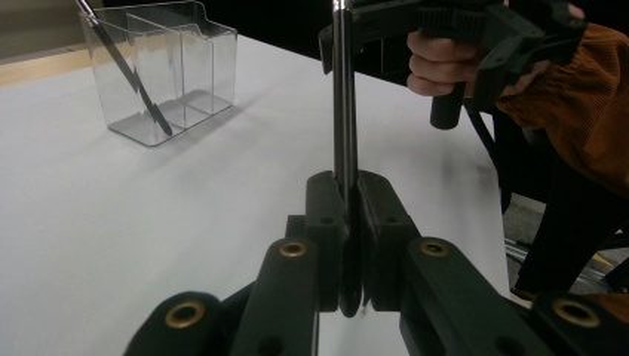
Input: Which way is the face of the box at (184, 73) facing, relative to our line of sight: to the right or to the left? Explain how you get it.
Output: Normal (right, down, forward): [0.89, 0.40, -0.23]
Result: Right
